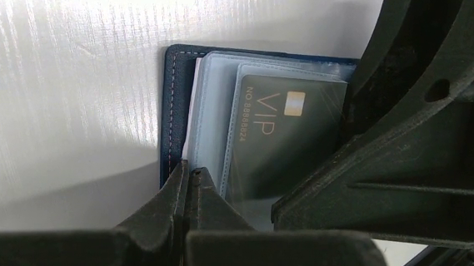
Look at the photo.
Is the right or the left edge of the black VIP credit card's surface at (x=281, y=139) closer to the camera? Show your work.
Normal (right, down, forward): (0.29, 0.29, -0.91)
Result: left
